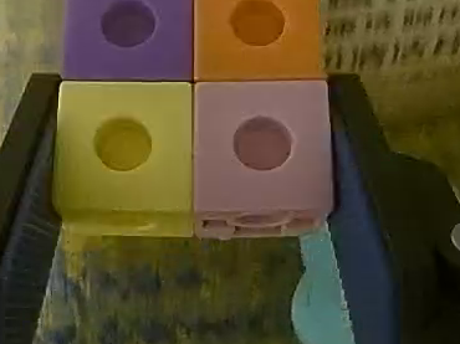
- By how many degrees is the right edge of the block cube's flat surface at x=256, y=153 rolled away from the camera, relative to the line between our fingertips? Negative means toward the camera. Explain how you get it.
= Normal (right, down, forward): x=0.00, y=-0.29, z=-0.96
Line between the fingertips: x=1.00, y=-0.01, z=0.07
Result: -3
